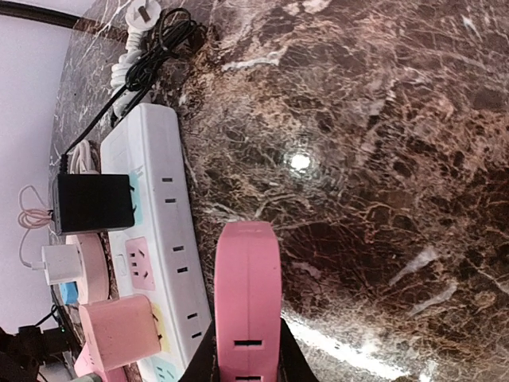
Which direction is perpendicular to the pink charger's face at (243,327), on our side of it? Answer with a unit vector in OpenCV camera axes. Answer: [-0.01, 0.01, -1.00]
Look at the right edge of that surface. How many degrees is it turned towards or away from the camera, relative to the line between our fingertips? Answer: 2 deg towards
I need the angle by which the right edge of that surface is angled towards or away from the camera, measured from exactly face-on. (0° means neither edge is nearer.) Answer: 3 deg towards
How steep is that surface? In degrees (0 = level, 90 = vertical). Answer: 37 deg
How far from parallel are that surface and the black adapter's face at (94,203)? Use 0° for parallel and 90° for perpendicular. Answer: 53 deg
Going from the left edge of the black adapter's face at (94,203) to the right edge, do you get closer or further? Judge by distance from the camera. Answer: further
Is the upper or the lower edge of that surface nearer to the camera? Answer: lower
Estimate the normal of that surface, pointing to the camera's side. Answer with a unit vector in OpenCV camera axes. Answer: [0.75, -0.23, -0.62]
